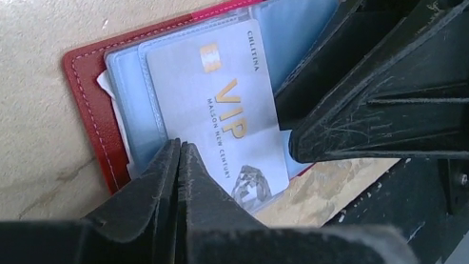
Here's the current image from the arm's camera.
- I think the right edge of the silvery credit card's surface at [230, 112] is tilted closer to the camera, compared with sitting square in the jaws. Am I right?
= No
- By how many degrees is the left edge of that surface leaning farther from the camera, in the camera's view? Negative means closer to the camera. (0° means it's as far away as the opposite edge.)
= -33
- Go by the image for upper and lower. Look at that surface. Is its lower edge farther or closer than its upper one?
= Farther
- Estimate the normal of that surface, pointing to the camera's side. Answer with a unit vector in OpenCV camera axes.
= [0.55, 0.20, -0.81]
